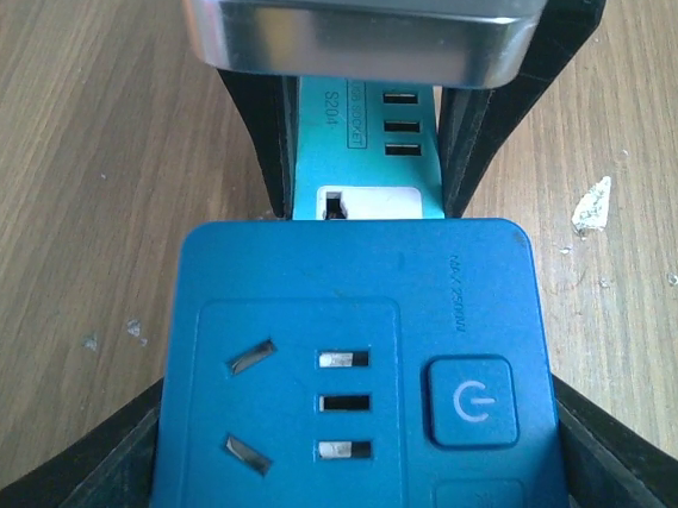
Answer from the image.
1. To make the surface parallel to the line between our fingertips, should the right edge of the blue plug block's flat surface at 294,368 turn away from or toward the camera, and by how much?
Turn it toward the camera by 1°.
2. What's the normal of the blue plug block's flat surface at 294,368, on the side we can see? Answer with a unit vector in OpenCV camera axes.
[-0.02, -0.31, -0.95]
